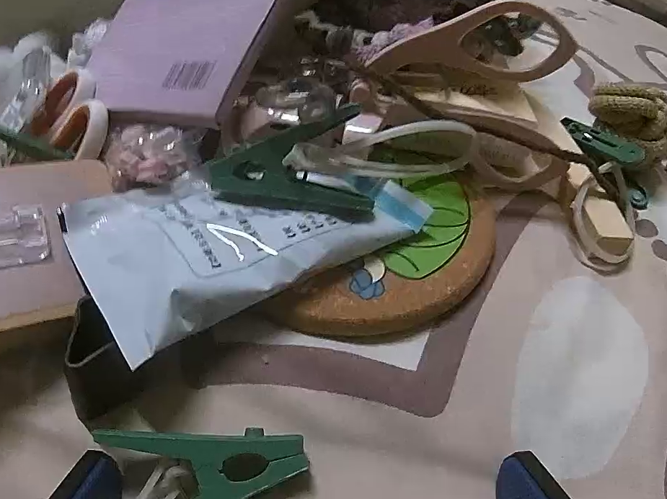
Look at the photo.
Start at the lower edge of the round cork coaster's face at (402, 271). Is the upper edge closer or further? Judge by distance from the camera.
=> further
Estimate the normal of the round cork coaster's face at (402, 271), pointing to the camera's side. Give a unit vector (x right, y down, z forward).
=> [-0.01, -0.65, -0.76]
